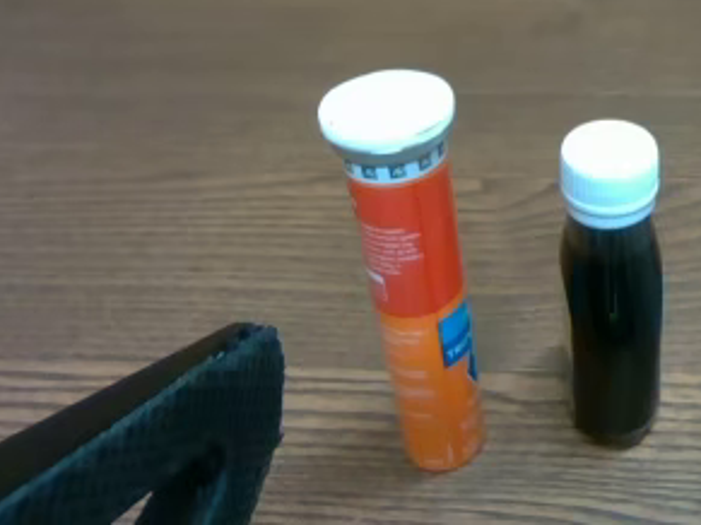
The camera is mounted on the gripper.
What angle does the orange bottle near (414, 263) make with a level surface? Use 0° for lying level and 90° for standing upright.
89 deg
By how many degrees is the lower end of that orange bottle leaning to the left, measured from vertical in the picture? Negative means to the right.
-10
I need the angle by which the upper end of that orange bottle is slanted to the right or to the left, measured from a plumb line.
0 deg
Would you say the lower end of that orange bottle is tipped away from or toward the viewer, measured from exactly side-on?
Away
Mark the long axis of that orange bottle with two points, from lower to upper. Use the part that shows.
(452, 468) and (379, 71)
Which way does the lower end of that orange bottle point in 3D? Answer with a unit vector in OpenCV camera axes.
[0.19, 0.73, 0.65]
